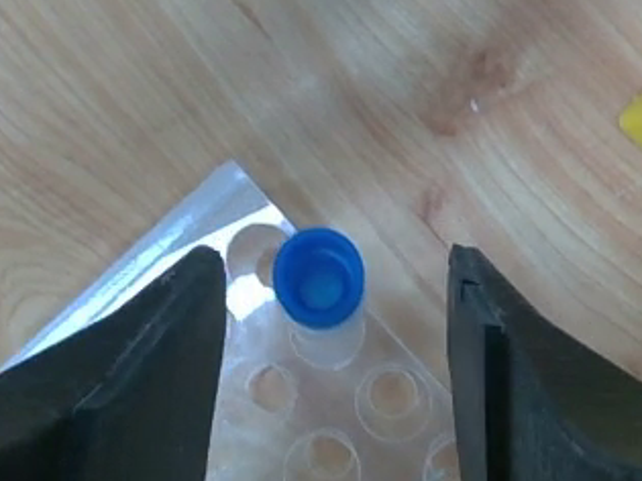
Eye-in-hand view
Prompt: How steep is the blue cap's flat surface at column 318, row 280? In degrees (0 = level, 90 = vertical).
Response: 6 degrees

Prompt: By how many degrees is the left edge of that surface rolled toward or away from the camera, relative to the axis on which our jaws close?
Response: 3 degrees toward

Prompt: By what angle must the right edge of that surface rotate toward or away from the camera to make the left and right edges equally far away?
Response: 0 degrees

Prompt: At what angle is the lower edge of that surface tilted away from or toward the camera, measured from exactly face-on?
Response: 0 degrees

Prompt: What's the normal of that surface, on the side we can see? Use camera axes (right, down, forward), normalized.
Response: [-0.01, -0.04, -1.00]

